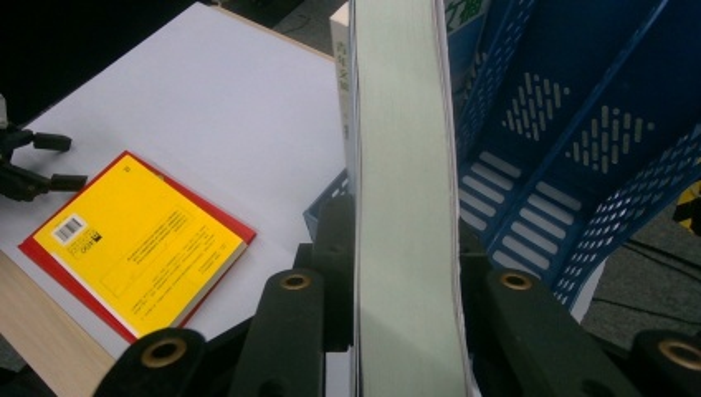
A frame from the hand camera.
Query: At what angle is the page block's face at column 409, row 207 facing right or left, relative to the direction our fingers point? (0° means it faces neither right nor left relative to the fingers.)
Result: 3° left.
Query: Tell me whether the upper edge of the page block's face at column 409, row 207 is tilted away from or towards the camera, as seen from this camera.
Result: Away.
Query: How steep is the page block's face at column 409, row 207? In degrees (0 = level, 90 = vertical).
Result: 15°.
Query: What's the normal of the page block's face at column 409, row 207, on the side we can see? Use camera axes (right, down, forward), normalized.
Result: [-0.03, -0.24, -0.97]
